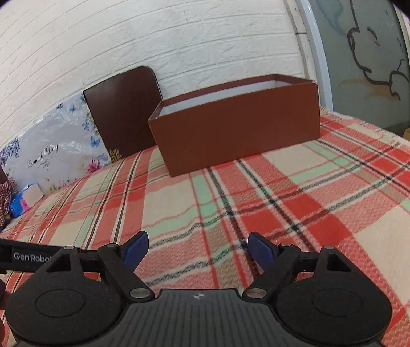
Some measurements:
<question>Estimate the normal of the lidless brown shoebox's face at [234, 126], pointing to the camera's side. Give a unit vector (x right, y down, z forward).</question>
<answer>(0.09, 0.55, -0.83)</answer>
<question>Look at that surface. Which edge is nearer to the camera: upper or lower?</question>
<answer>Upper</answer>
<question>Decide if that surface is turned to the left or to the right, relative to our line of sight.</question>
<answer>Right</answer>
